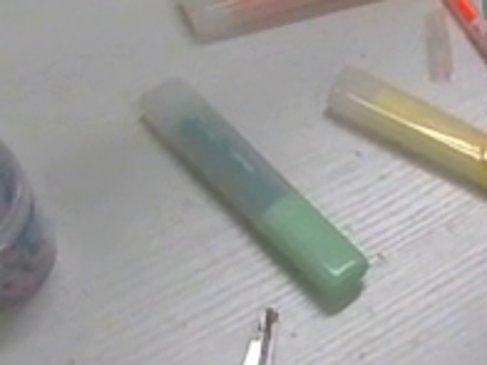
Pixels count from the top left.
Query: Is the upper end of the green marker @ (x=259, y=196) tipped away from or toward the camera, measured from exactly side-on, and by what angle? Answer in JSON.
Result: {"direction": "away", "degrees": 22}
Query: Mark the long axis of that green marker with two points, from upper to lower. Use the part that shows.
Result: (x=153, y=89) and (x=356, y=294)
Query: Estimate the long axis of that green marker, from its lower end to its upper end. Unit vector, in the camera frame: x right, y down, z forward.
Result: (-0.63, -0.67, 0.39)
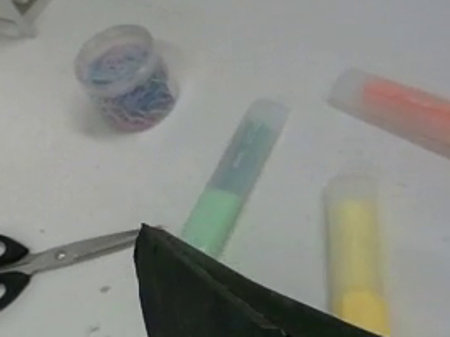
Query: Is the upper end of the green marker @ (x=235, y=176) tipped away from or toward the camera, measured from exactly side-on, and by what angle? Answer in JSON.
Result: {"direction": "away", "degrees": 27}
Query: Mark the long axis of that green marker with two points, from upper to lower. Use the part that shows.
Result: (x=273, y=101) and (x=197, y=249)
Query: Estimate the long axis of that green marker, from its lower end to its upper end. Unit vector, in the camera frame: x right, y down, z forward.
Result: (0.39, -0.80, 0.45)
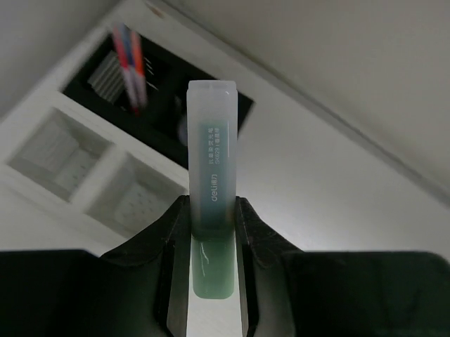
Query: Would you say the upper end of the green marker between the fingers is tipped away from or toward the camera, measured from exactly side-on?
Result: Toward.
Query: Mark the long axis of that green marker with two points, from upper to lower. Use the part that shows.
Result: (x=210, y=80) and (x=215, y=298)
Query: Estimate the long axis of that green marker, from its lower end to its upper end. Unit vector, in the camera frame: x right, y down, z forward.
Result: (-0.01, -0.96, -0.27)
